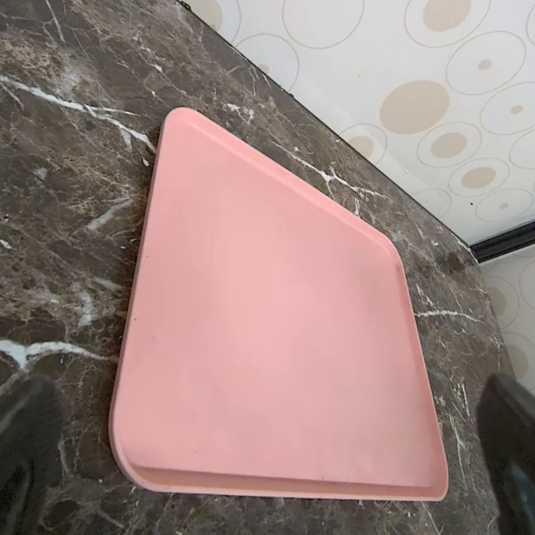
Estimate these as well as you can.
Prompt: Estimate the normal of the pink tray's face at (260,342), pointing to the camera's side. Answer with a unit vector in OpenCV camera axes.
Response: x=0.70, y=-0.31, z=-0.64

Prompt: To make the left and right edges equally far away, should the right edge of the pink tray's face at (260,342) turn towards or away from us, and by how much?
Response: turn it 45 degrees towards us

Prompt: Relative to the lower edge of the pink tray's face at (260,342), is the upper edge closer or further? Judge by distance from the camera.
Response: further

